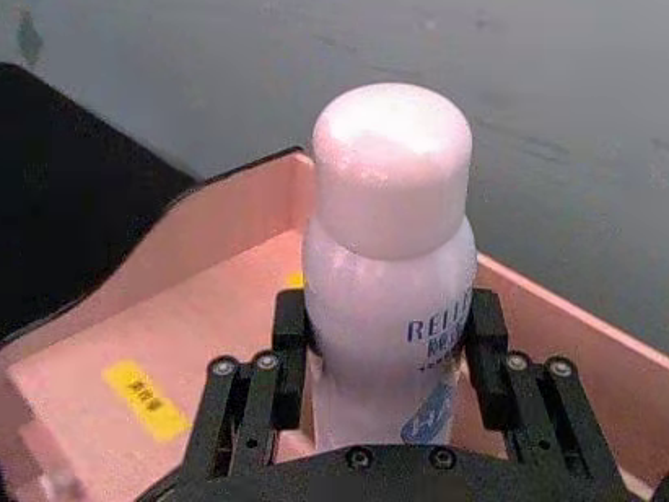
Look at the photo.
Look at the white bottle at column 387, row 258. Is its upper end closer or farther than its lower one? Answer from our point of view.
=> closer
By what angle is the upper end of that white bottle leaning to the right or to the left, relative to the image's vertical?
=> to the right by 1°
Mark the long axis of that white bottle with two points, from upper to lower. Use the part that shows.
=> column 391, row 83 and column 383, row 454
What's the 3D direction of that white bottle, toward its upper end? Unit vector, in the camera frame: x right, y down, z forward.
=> x=-0.02, y=-0.83, z=-0.55
